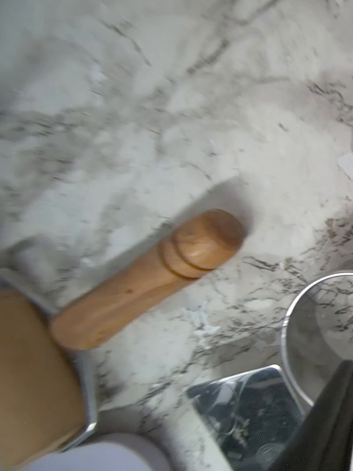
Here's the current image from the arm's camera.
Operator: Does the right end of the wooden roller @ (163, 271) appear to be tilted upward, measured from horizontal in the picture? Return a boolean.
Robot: True
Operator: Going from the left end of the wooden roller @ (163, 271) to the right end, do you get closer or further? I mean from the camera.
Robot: Closer
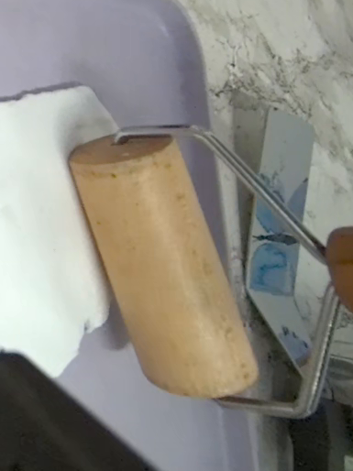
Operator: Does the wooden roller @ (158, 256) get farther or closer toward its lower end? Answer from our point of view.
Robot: Farther
